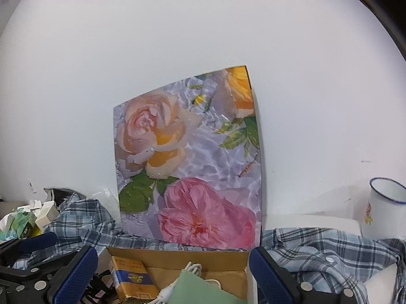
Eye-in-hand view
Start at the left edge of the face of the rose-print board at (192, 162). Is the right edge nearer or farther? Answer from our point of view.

nearer

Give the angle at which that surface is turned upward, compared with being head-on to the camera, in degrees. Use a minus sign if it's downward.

1

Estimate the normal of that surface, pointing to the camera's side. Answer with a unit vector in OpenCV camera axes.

[-0.38, -0.06, -0.92]

